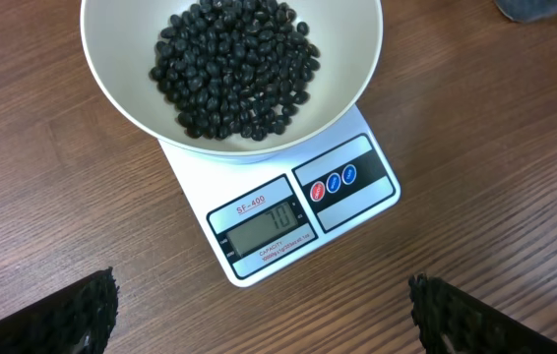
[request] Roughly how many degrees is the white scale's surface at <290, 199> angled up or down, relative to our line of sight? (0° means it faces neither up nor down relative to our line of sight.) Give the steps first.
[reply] Normal (right, down, forward): [0.13, -0.08, -0.99]
Result: up by 1 deg
